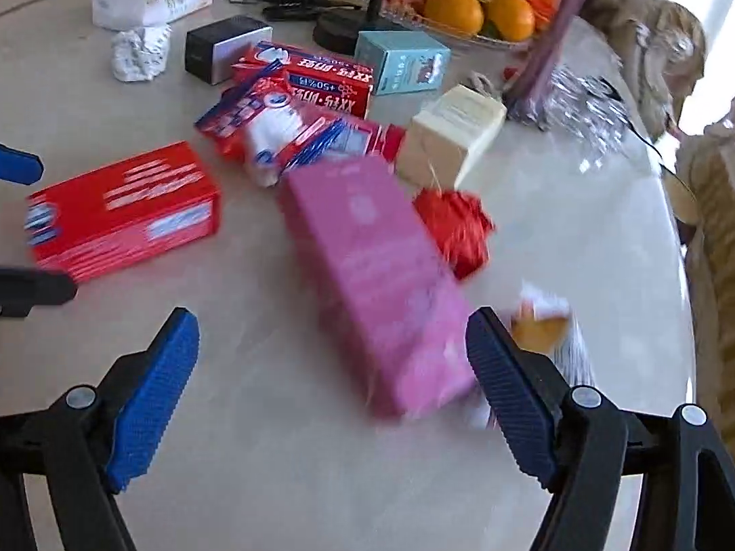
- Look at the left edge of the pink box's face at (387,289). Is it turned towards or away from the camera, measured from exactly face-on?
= Towards the camera.
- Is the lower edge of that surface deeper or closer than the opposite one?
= Closer.
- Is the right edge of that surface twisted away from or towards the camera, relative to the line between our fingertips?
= Away from the camera.
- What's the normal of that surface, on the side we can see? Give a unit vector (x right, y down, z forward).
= x=0.30, y=-0.40, z=-0.87
